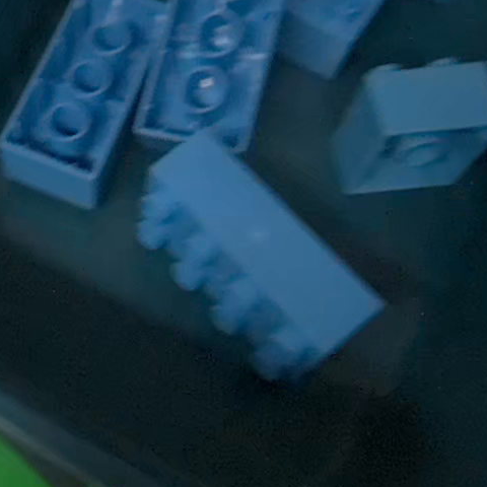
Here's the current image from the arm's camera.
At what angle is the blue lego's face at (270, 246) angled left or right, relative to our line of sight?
right by 14°

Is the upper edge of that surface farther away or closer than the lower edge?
farther away

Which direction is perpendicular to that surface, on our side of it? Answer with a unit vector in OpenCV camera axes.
(0.19, -0.40, -0.90)

